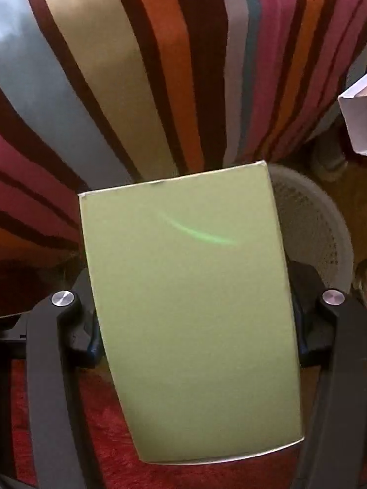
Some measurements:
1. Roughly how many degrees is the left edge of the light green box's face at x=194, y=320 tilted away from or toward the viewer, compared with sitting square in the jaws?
1 deg away
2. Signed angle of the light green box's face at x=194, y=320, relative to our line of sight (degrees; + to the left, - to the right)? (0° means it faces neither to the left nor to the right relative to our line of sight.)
1
